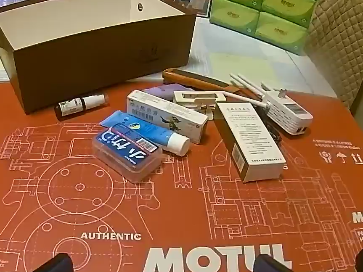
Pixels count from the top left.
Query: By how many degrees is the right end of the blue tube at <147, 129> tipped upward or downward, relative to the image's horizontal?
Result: Down by 26 degrees
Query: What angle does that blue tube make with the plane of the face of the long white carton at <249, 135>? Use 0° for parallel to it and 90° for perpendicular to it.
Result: 10 degrees
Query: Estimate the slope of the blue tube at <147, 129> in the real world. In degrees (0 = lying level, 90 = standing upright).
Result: 12 degrees
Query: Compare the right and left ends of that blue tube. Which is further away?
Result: Left
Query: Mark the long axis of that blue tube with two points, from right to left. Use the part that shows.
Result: <188, 150> and <105, 110>
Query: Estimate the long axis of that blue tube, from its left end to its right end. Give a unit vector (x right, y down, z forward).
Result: (0.75, 0.36, -0.56)
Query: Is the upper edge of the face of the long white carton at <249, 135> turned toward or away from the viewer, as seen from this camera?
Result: Away
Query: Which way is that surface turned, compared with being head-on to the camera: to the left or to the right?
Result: Right
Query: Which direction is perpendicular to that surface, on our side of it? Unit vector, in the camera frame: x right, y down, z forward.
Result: (0.10, -0.75, -0.65)
